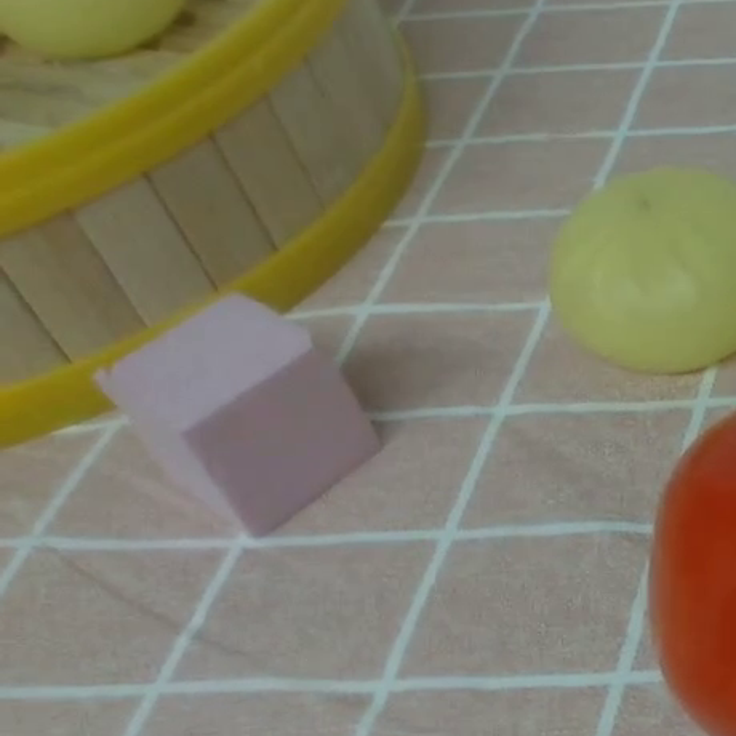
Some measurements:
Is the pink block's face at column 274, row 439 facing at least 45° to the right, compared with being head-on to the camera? No.
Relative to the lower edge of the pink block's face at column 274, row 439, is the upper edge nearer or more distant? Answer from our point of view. Nearer.
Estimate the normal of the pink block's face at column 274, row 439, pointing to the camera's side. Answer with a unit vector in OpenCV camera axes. x=0.55, y=0.36, z=-0.75
